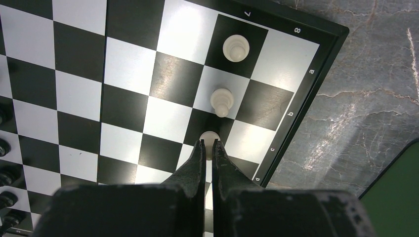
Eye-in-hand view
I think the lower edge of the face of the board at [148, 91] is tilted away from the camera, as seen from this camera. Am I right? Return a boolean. True
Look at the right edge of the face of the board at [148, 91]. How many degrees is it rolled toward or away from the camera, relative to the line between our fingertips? 3 degrees toward
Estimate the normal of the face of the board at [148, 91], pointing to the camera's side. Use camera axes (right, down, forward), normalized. x=-0.05, y=0.44, z=-0.90
